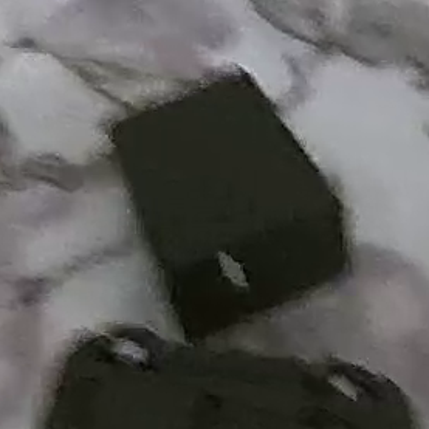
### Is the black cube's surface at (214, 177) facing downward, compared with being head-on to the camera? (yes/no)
no

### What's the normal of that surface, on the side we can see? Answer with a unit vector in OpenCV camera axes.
[-0.12, -0.62, -0.78]

